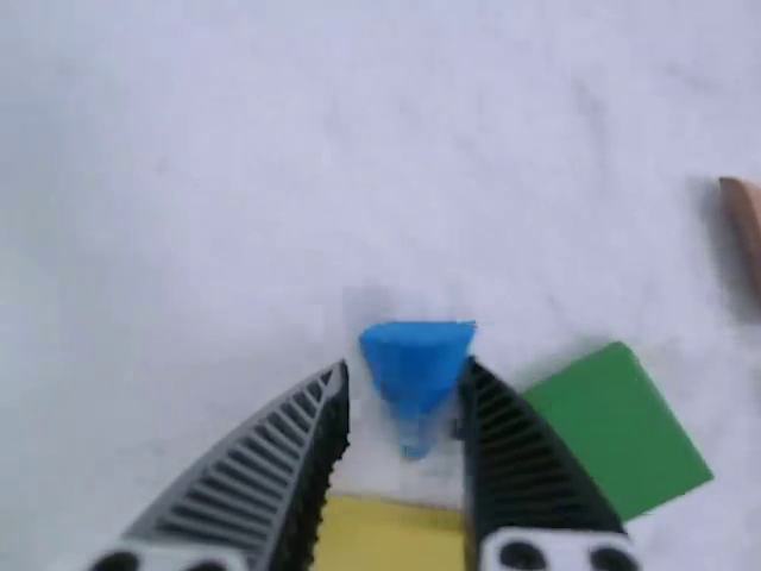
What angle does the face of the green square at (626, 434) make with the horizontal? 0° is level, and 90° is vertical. 2 degrees
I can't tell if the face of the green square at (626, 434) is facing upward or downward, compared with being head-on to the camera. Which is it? down
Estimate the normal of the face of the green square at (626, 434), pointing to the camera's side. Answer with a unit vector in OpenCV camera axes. [-0.14, 0.17, -0.98]
